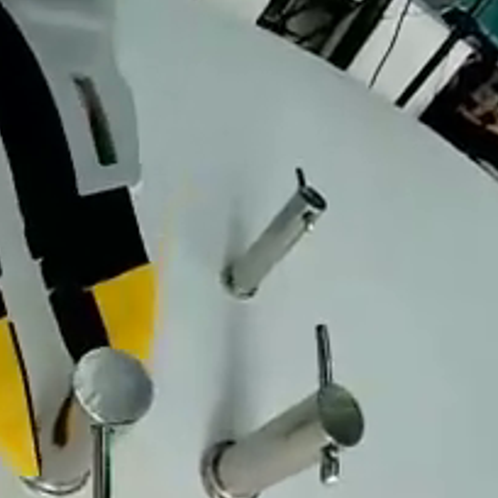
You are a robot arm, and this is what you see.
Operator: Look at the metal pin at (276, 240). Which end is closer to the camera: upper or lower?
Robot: Upper
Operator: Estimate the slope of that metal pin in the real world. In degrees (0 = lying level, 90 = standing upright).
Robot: 89°
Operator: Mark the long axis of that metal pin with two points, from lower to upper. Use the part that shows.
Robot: (230, 291) and (322, 188)
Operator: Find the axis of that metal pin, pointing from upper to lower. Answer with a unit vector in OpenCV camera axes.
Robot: (-0.52, 0.59, 0.62)
